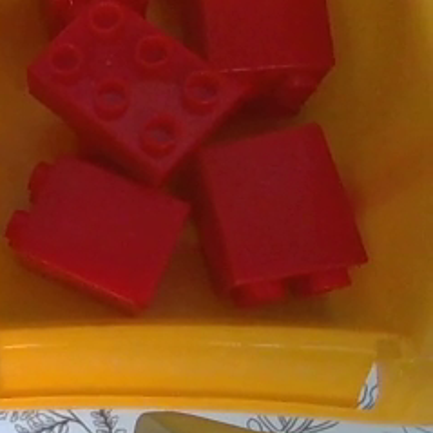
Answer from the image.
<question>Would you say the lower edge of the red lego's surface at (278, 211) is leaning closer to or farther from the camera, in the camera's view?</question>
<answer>closer</answer>
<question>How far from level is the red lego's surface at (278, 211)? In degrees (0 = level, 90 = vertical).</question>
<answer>1 degree</answer>
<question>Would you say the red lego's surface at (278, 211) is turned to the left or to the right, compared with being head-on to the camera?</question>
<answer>right</answer>
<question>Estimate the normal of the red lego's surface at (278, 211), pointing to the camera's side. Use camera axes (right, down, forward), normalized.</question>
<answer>[0.17, -0.20, -0.96]</answer>
